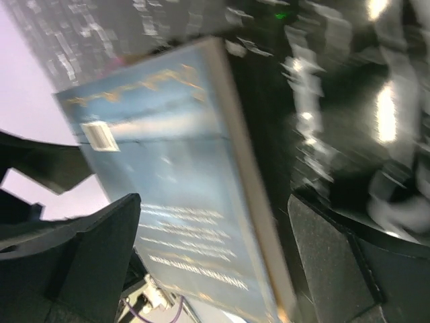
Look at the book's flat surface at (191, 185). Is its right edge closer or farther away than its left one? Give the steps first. Normal (right, down, forward): [-0.50, 0.48, -0.72]
Result: closer
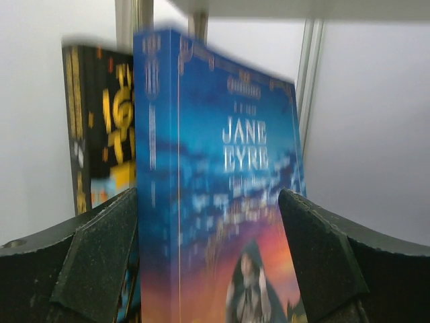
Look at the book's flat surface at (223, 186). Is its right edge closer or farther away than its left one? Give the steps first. Normal (right, down, forward): [0.71, -0.02, -0.70]
Result: farther away
